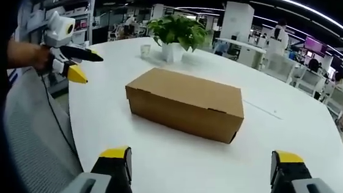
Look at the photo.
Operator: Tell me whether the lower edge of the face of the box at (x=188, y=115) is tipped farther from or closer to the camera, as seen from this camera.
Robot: farther from the camera
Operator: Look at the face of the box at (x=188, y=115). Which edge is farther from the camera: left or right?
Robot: the left edge
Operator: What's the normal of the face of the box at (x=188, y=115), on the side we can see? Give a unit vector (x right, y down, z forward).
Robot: (-0.41, 0.50, -0.76)
